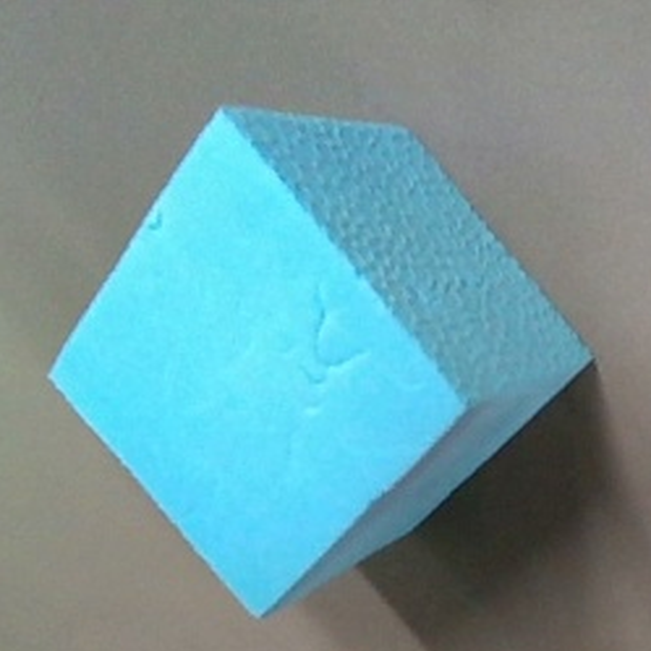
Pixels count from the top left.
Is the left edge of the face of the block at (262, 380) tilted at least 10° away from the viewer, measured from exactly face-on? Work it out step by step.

Normal (right, down, forward): [-0.49, 0.16, -0.86]
Result: yes

